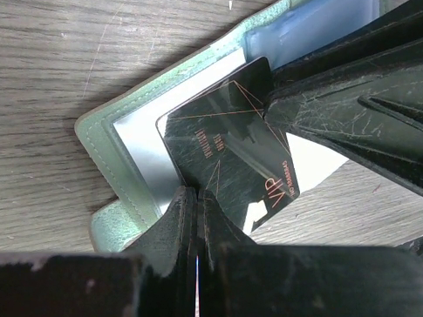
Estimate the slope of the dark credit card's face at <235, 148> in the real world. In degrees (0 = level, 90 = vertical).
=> 5°
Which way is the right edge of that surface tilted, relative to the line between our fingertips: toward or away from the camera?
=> away from the camera
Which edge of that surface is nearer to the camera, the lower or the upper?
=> the upper edge
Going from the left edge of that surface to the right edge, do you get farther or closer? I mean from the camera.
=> farther
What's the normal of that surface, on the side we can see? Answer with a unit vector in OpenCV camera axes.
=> (0.44, 0.38, -0.81)
